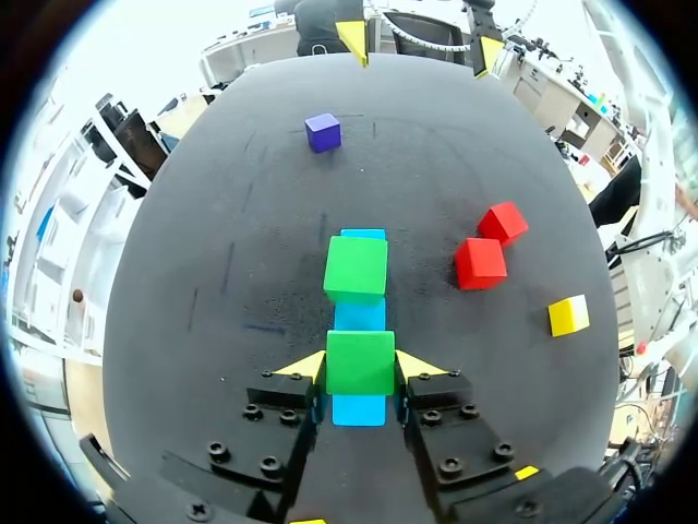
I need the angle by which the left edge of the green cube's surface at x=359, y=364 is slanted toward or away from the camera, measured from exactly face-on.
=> 0 degrees
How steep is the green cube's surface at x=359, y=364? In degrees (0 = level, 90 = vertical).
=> 4 degrees
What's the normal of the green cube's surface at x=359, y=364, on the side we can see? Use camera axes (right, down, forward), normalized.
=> [-0.04, -0.33, -0.94]
